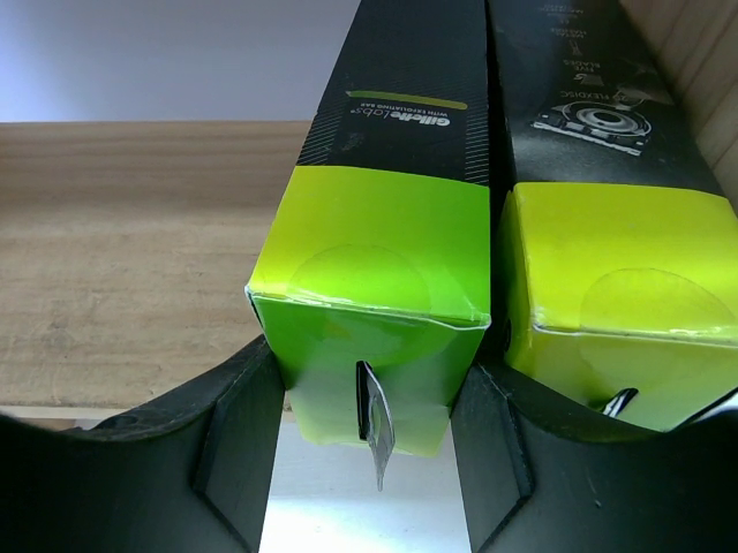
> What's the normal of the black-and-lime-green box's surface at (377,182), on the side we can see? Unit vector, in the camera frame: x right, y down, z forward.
x=0.00, y=-0.61, z=-0.79
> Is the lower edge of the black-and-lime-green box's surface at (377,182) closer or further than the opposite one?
Closer.
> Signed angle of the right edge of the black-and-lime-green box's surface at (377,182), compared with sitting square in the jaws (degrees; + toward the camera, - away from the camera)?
1
